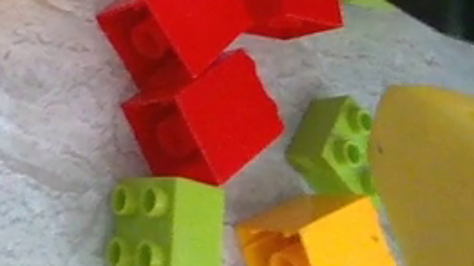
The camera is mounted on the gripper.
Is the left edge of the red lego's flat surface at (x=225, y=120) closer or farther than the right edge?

closer

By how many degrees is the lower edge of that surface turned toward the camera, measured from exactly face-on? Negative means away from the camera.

8

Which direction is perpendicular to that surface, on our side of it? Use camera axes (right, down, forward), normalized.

x=0.68, y=-0.09, z=-0.73

